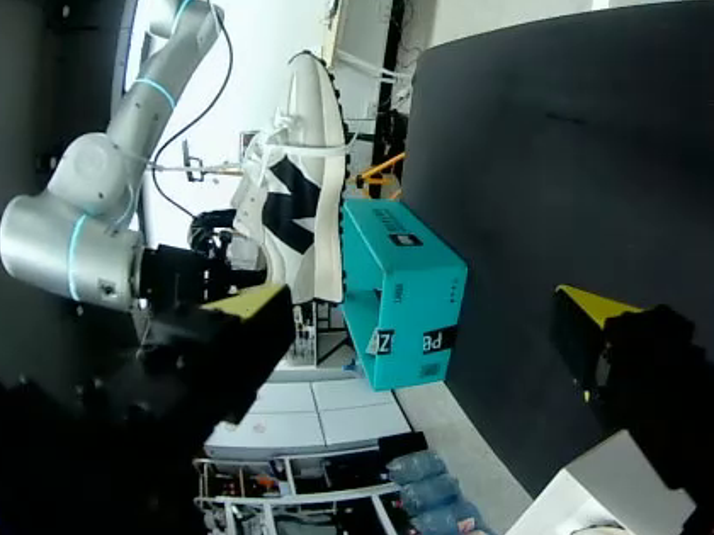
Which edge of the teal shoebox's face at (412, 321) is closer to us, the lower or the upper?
Upper.
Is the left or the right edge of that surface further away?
Right.
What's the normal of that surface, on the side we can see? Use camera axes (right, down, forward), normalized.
x=0.23, y=0.44, z=-0.87
